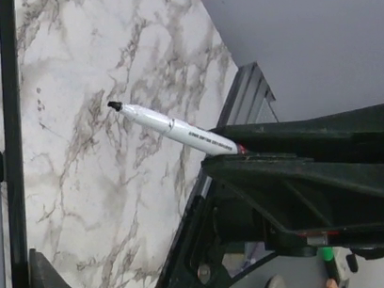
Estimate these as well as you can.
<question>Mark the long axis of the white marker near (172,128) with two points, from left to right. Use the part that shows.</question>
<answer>(108,102) and (242,156)</answer>
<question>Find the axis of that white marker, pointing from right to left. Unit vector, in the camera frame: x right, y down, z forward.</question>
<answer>x=-0.69, y=-0.31, z=-0.65</answer>
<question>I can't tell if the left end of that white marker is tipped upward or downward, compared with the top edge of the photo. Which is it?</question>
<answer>Upward.</answer>
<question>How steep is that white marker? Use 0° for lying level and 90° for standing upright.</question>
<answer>14 degrees.</answer>
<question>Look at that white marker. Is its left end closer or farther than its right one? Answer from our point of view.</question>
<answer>Closer.</answer>
